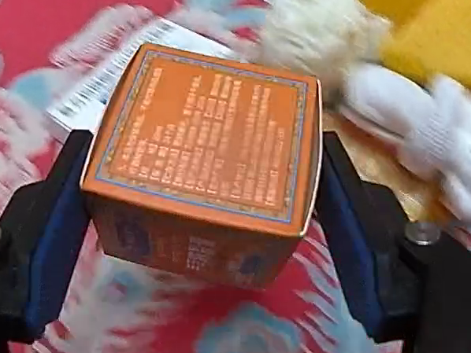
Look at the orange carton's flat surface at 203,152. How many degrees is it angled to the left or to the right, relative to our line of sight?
4 degrees right
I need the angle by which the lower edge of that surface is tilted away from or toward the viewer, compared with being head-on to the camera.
31 degrees toward
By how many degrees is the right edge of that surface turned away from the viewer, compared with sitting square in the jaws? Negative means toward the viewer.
4
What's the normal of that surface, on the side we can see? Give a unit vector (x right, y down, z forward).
x=0.12, y=-0.47, z=-0.88
